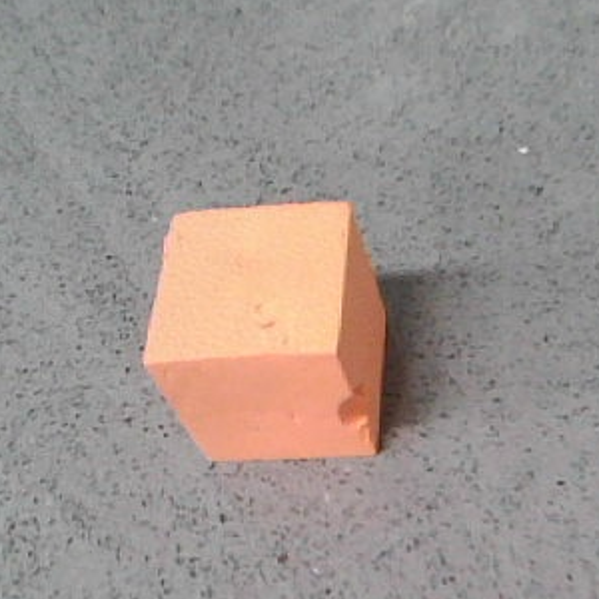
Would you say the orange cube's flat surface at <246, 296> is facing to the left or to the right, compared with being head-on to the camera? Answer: Left.
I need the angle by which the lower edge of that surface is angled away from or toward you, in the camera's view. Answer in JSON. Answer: {"direction": "toward", "degrees": 39}
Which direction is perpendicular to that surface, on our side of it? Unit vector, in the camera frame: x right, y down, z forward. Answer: x=-0.25, y=-0.60, z=-0.76
